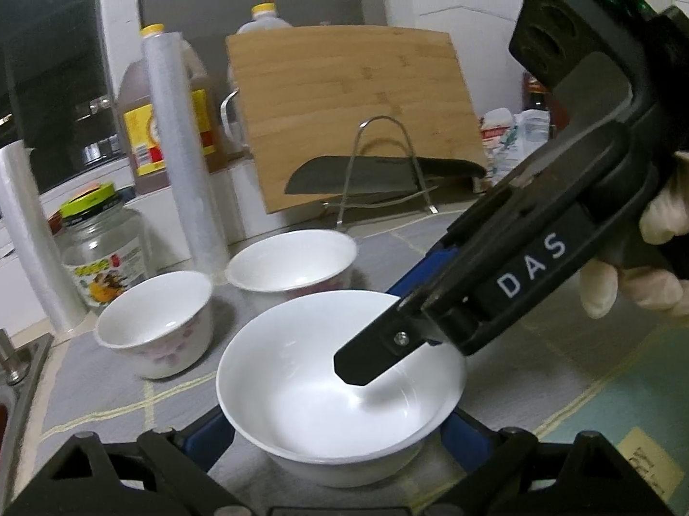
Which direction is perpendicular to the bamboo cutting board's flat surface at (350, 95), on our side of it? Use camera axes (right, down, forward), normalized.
(0.37, 0.04, -0.93)
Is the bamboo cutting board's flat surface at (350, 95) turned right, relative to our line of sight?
Yep.
